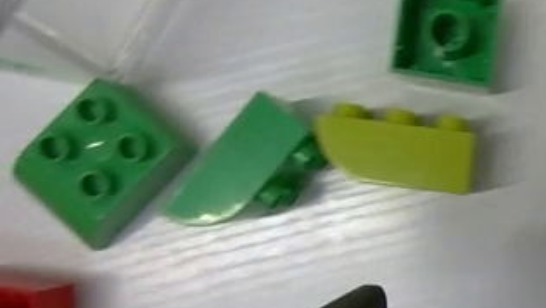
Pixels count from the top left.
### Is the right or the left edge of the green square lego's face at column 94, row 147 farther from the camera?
Left.

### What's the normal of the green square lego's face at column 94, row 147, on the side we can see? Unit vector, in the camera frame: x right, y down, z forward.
(-0.32, -0.06, -0.95)

